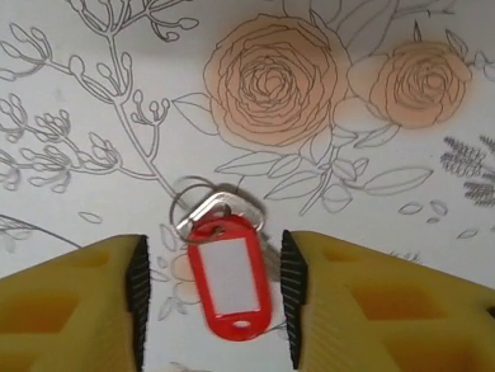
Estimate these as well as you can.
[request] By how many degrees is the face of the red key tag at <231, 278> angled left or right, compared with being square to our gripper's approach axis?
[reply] 0 deg
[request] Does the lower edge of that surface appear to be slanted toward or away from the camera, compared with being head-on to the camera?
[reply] away
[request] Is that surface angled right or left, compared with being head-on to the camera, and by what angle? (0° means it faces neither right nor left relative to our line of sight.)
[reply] right by 3 deg
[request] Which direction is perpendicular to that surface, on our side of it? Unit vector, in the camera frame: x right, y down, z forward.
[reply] (0.07, 0.53, -0.84)
